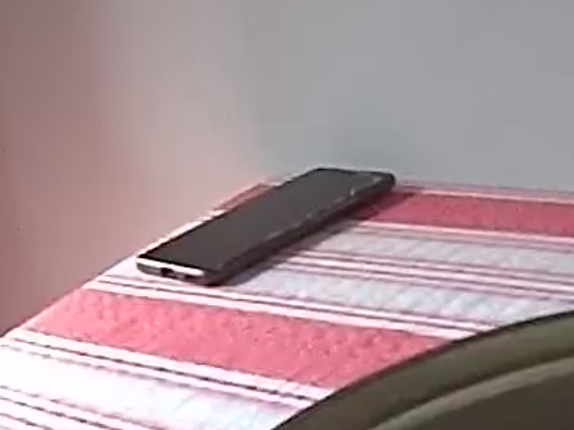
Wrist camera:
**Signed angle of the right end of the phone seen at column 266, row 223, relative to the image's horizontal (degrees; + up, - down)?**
24

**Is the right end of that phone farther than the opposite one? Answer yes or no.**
Yes.

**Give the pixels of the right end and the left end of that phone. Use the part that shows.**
column 390, row 168 and column 144, row 281

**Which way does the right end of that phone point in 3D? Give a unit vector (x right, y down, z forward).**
[0.78, -0.34, 0.52]

